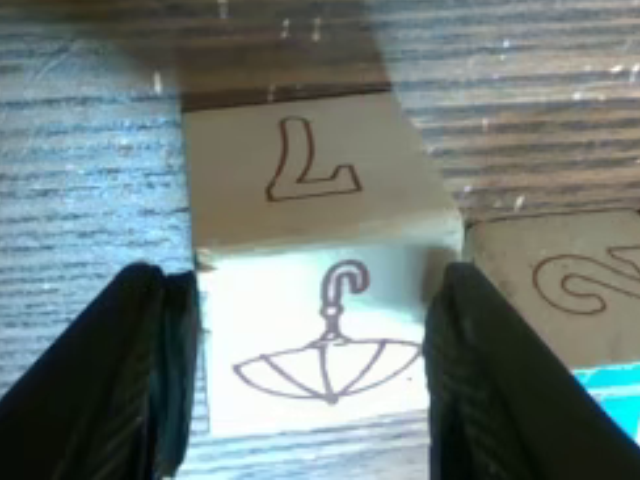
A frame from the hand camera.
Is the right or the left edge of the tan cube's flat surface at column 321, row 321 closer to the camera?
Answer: Left.
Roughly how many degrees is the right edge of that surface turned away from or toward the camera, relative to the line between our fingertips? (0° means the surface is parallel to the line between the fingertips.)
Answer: 7° away.
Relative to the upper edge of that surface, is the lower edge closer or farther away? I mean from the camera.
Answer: Farther away.
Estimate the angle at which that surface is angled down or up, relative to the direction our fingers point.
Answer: 8° up.
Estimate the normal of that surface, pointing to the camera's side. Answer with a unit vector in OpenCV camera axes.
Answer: [0.16, 0.55, -0.82]
